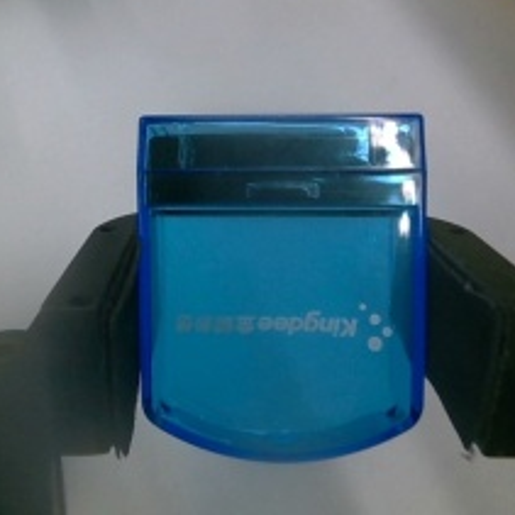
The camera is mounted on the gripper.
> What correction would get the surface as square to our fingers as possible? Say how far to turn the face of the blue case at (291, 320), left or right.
turn it right by 2°
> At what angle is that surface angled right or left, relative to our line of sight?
right by 6°
